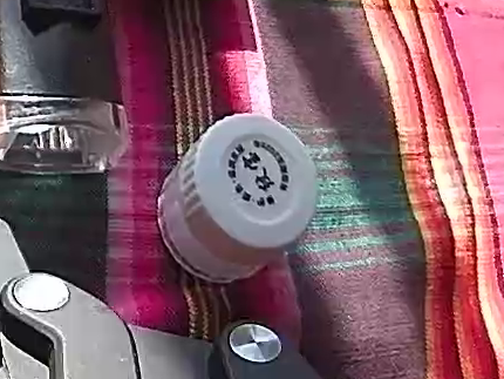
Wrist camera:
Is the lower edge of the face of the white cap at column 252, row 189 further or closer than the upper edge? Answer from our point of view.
Closer

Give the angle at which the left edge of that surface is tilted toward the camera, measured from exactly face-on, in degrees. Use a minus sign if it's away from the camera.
29

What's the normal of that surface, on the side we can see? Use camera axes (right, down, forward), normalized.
x=0.45, y=-0.39, z=-0.81

